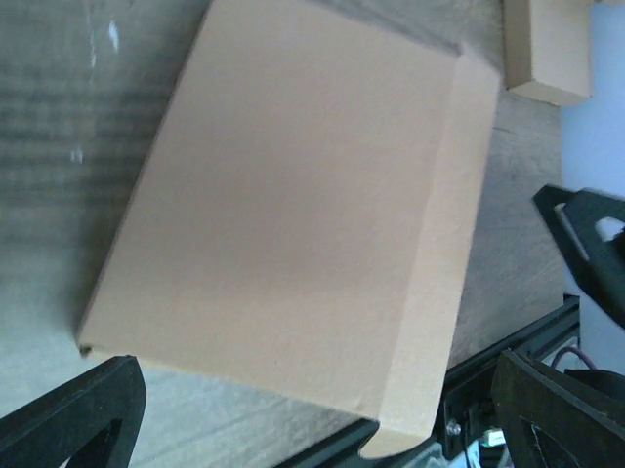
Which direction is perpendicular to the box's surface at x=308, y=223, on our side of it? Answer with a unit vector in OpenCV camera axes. x=0.13, y=-0.17, z=-0.98
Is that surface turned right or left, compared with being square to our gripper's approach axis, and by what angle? 10 degrees right
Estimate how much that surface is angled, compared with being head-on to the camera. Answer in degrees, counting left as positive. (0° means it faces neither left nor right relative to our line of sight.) -7
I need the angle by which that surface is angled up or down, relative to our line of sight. 11 degrees up
